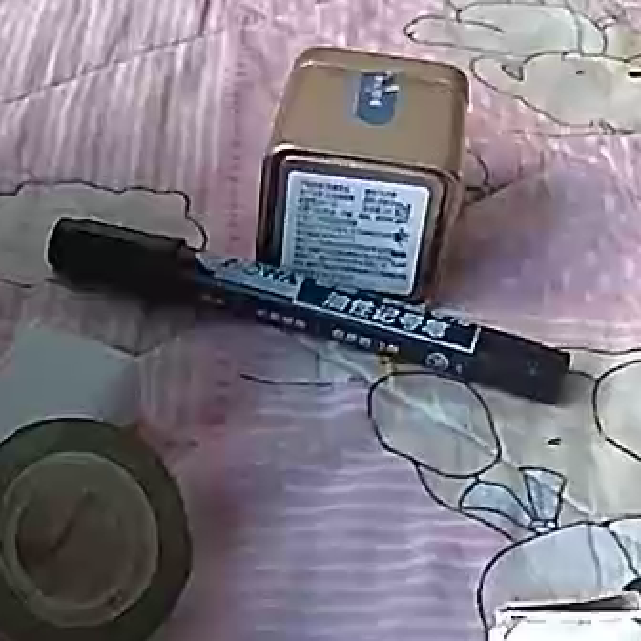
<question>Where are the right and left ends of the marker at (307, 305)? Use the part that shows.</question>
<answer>(566, 378) and (48, 242)</answer>
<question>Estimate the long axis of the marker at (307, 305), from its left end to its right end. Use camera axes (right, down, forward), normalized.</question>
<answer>[0.96, 0.27, -0.13]</answer>
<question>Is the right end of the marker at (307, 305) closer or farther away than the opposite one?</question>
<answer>closer</answer>
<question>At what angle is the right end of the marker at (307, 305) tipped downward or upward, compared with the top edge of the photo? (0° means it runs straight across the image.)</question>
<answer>15 degrees downward</answer>
